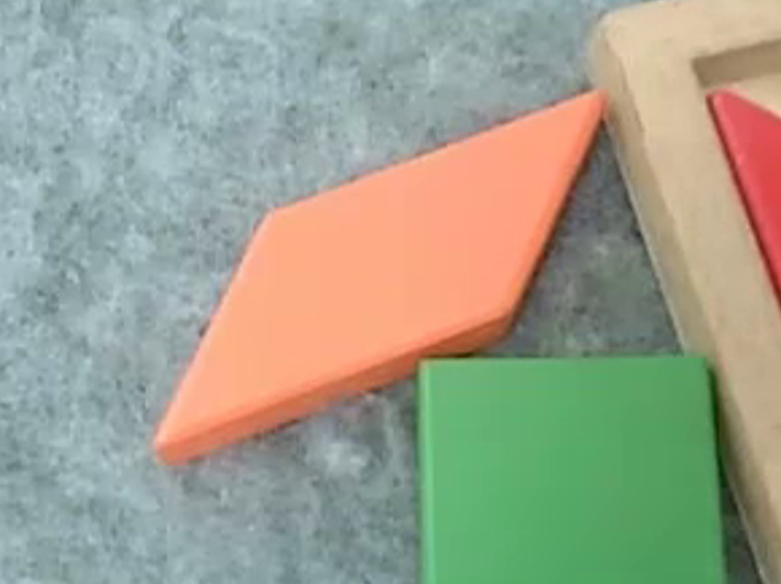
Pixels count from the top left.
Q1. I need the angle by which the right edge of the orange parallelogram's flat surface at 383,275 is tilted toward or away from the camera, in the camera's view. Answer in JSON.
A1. {"direction": "none", "degrees": 0}

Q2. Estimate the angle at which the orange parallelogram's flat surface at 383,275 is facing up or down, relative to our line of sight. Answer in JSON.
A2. {"direction": "up", "degrees": 30}

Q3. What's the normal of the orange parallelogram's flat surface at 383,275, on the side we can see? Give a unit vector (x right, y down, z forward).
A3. [0.00, -0.50, -0.87]

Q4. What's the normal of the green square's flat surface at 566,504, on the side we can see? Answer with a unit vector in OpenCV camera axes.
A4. [0.06, -0.45, -0.89]

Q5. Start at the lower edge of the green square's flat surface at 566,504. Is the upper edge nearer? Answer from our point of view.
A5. No

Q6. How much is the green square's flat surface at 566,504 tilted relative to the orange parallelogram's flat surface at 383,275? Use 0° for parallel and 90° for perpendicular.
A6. 4°

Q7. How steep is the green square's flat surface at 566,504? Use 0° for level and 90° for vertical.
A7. 2°

